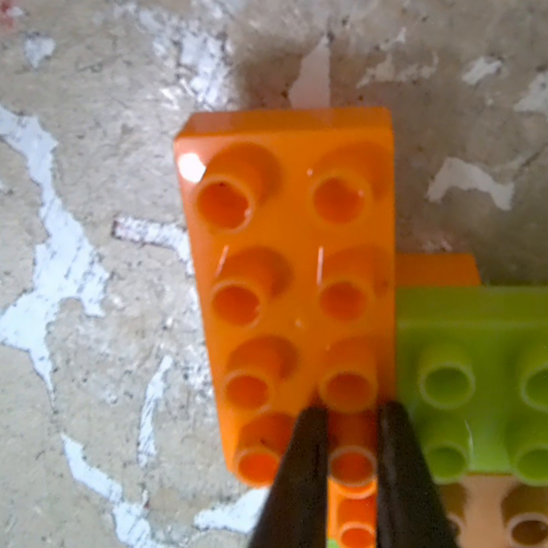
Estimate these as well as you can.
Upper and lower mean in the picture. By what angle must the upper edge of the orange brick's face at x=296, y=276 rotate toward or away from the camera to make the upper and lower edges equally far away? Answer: Turn it 34° away from the camera
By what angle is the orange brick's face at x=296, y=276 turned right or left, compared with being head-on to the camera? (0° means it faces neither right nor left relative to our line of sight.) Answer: 7° left
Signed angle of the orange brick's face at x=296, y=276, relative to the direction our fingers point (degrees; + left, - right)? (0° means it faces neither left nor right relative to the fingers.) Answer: 0
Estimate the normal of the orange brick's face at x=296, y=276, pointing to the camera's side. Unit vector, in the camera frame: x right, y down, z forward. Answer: [-0.13, 0.56, -0.82]
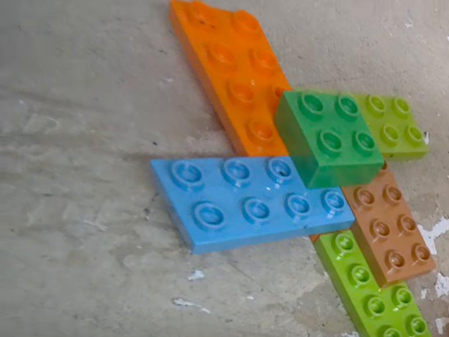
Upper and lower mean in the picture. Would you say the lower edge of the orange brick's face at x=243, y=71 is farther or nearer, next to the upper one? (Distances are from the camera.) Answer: Nearer
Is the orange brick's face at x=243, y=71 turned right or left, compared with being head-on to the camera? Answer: Right
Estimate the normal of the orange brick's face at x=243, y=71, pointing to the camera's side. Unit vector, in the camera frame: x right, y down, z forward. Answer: [0.10, -0.51, -0.86]
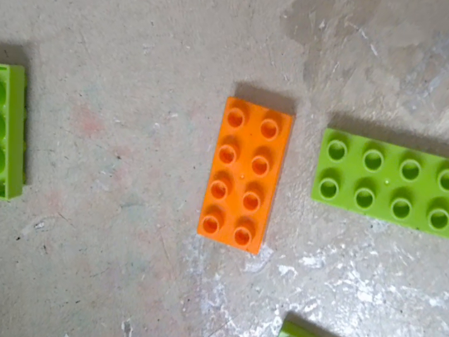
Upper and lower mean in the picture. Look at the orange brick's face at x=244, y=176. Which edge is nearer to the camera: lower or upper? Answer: Upper
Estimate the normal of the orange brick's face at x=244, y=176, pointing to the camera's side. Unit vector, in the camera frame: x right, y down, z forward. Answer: [-0.37, 0.16, -0.92]
